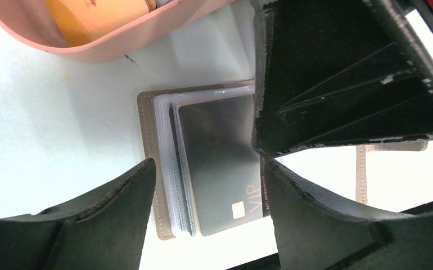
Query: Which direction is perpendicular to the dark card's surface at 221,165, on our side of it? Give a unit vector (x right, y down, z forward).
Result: x=0.21, y=0.11, z=-0.97
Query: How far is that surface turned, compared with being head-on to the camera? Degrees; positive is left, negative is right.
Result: -13
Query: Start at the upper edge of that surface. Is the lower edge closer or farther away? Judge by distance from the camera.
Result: Farther away
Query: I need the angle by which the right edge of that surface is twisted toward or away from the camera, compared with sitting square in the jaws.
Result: 11° away
